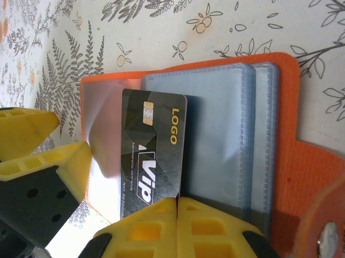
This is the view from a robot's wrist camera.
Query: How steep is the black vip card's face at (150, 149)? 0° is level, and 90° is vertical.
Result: 5 degrees
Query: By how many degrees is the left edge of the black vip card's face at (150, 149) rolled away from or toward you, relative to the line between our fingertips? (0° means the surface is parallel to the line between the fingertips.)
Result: Away by 42 degrees
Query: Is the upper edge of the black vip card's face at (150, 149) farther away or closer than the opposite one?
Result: Closer
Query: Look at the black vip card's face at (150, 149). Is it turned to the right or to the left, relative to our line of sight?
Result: Left
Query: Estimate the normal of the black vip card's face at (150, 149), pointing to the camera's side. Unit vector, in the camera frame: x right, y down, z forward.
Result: (-0.67, 0.10, -0.73)
